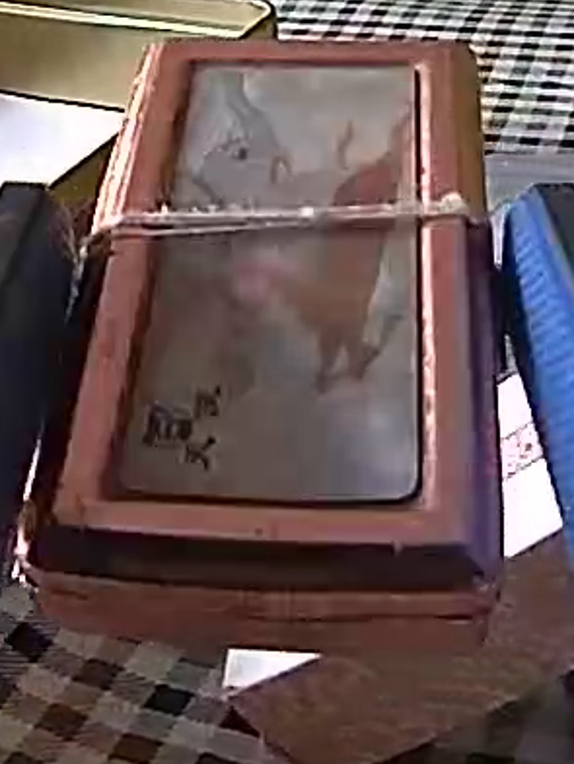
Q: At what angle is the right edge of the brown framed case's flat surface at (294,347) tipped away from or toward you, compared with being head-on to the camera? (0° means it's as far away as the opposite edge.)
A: 3 deg toward
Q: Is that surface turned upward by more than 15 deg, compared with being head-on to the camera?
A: yes
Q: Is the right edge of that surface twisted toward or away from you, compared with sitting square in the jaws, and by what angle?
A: 3 deg toward
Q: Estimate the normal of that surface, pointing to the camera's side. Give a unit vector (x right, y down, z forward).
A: x=-0.05, y=-0.56, z=-0.83
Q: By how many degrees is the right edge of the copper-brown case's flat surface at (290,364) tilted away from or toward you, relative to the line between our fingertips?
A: 3 deg toward
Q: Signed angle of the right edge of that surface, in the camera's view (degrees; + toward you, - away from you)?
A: 3
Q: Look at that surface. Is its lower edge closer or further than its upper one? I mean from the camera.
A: closer
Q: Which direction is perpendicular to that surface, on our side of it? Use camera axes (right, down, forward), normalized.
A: x=-0.04, y=-0.56, z=-0.83
